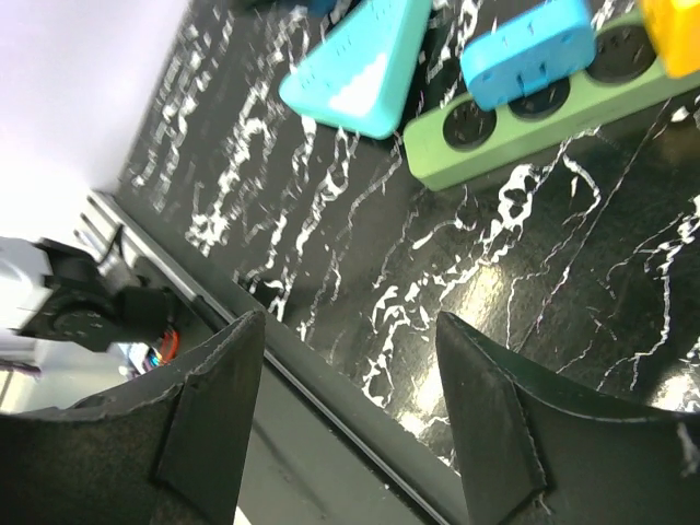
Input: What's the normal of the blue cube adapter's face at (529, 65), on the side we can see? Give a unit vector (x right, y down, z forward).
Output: x=0.20, y=0.96, z=-0.19
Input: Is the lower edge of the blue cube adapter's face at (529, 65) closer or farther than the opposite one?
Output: Farther
